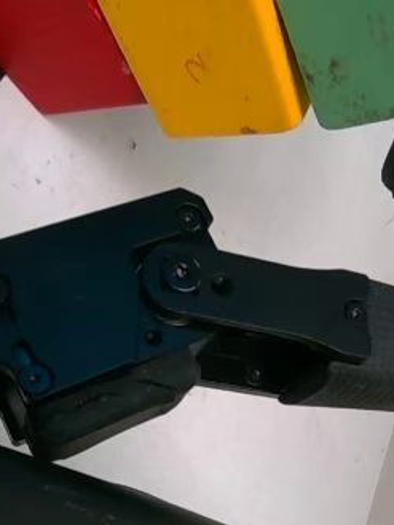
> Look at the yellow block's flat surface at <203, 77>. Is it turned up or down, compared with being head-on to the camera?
down
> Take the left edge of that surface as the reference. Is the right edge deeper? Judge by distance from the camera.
no
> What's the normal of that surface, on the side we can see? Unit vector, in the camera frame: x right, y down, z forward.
x=-0.34, y=0.79, z=-0.50
